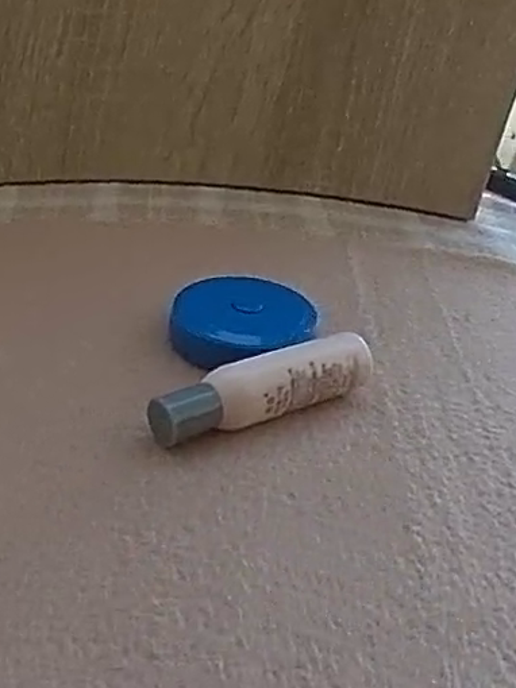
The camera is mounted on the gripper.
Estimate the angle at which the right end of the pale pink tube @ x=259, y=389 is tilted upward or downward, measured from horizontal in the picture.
upward by 18°
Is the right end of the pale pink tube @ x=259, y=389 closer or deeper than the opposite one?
deeper
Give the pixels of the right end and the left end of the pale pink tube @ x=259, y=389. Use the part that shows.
x=370, y=356 and x=150, y=426
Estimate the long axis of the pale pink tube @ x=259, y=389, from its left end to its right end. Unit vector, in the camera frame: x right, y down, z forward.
[0.84, -0.23, 0.49]
